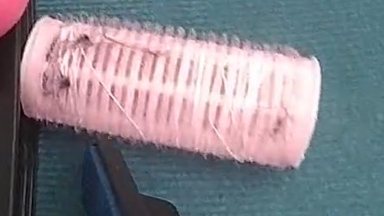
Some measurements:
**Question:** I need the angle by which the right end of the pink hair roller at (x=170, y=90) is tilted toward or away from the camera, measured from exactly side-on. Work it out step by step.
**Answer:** Ends: right (x=317, y=116); left (x=21, y=62)
Axis, left to right (right, down, forward): x=0.98, y=0.19, z=-0.01
Result: Toward by 4°

